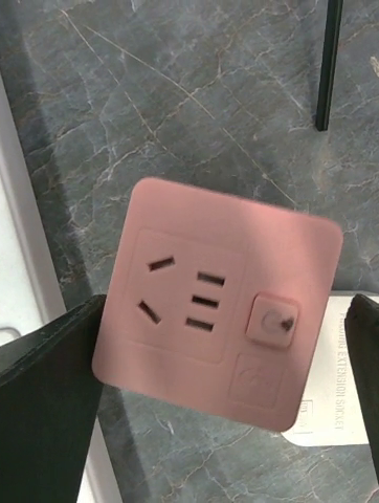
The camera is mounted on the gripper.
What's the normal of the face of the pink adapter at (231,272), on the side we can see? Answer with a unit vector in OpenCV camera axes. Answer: [-0.16, -0.02, -0.99]
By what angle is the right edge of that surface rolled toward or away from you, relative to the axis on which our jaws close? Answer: 3° toward me
